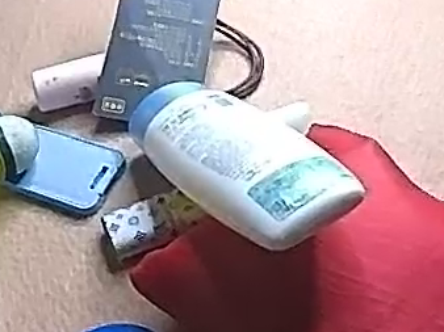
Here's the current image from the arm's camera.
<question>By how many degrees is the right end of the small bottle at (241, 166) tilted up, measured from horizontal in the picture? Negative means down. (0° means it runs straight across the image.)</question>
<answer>-31</answer>
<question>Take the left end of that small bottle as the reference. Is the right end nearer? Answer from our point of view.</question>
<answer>Yes</answer>
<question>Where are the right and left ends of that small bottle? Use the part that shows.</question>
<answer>(346, 229) and (137, 103)</answer>
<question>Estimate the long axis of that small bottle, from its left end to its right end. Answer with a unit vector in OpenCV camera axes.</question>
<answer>[0.52, 0.32, -0.79]</answer>
